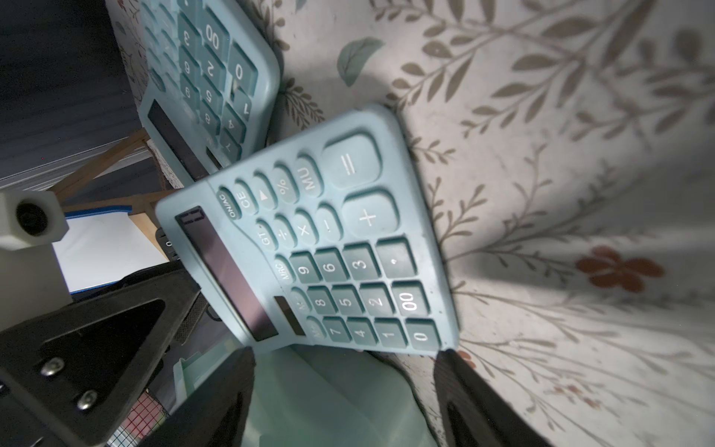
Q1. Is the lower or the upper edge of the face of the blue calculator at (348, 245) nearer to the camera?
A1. upper

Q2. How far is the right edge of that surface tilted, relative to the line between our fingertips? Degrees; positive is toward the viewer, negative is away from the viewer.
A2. 25

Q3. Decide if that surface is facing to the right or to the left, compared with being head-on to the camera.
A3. left

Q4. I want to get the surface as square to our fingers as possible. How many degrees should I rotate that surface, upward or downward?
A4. turn it up by 6°

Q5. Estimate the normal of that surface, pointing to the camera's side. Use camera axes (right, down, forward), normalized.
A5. x=-0.39, y=0.50, z=-0.78

